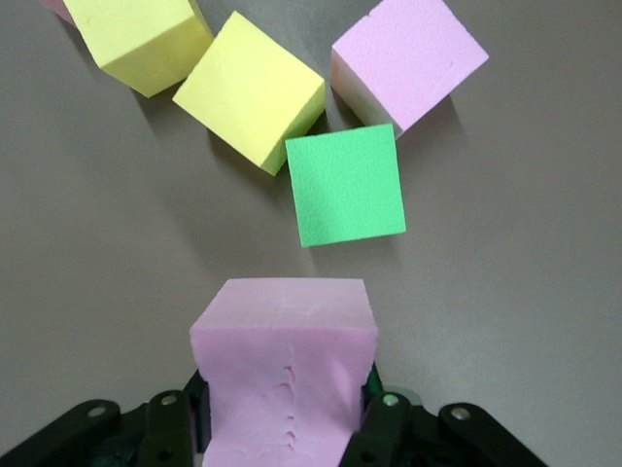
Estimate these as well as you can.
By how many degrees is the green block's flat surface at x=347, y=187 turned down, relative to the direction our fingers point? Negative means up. 0
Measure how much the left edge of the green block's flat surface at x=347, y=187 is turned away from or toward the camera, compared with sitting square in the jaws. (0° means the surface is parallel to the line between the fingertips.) Away from the camera by 1 deg.
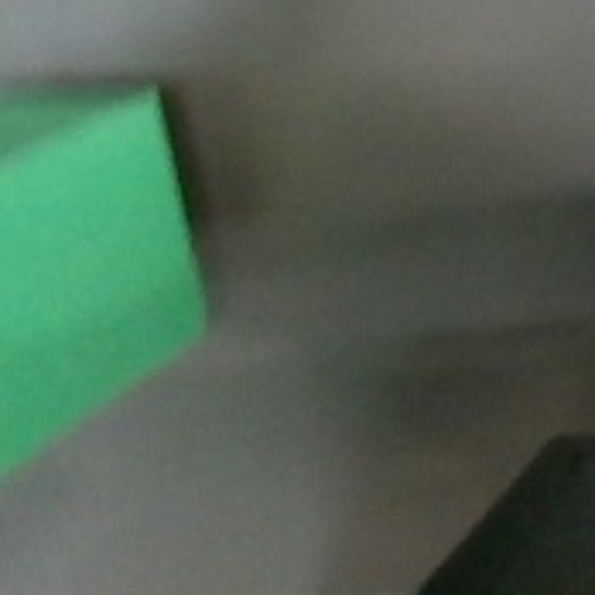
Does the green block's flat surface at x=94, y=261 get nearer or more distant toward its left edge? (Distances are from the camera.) Nearer.
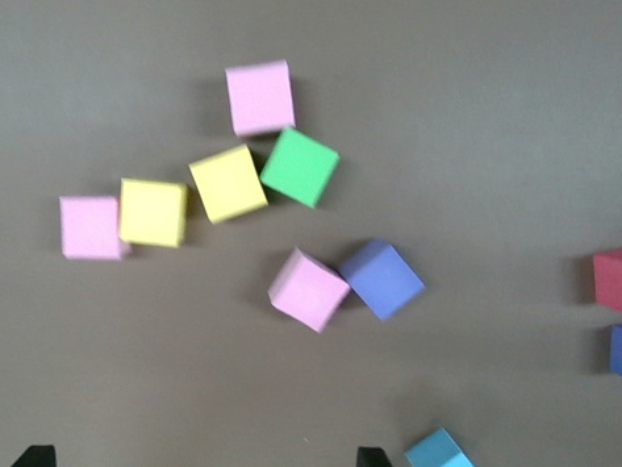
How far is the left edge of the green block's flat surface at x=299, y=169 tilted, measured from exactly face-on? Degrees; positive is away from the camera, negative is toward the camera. -6
